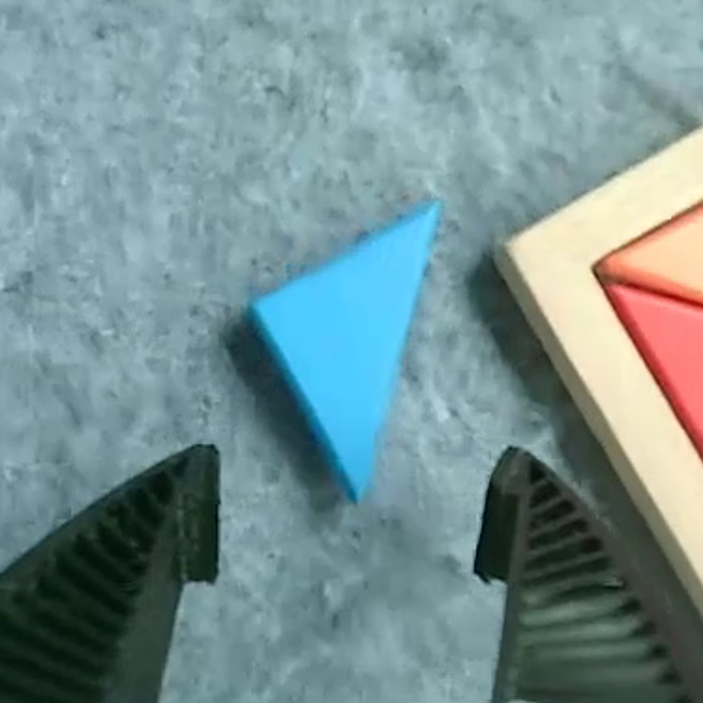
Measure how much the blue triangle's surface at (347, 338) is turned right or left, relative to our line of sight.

Right by 9°.

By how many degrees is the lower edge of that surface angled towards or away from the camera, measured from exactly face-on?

Towards by 2°.

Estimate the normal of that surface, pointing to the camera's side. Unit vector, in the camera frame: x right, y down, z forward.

[0.17, -0.02, -0.99]

